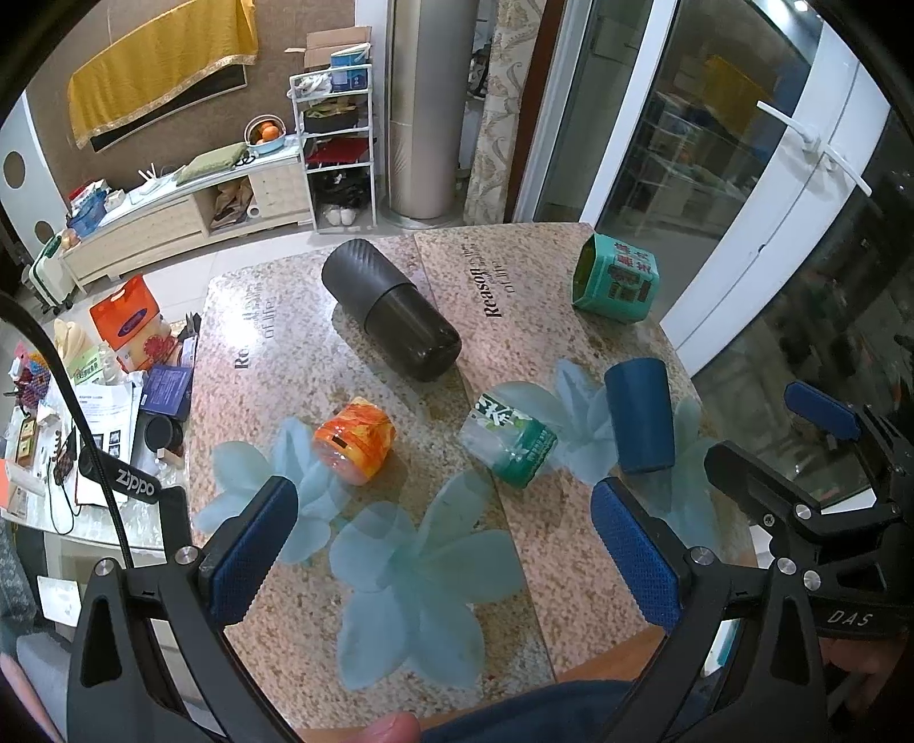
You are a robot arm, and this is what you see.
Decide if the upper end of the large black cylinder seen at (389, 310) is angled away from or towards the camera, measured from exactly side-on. away
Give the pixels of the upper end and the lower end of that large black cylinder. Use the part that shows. (334, 250) and (445, 370)
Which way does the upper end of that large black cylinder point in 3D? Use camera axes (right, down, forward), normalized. [-0.67, -0.72, 0.19]
